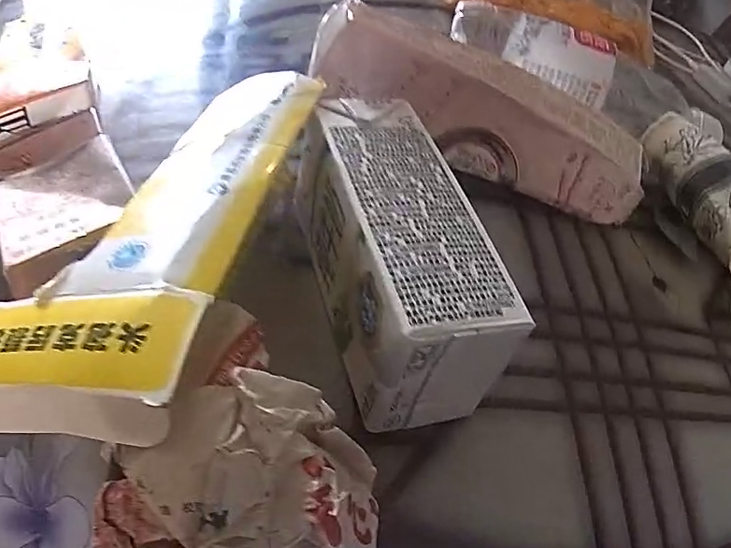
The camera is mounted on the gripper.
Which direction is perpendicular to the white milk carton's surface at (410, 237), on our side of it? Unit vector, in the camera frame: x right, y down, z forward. (0.17, -0.66, -0.73)
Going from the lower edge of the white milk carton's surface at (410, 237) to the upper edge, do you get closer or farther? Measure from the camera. farther
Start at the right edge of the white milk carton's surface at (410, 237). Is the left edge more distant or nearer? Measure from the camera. nearer
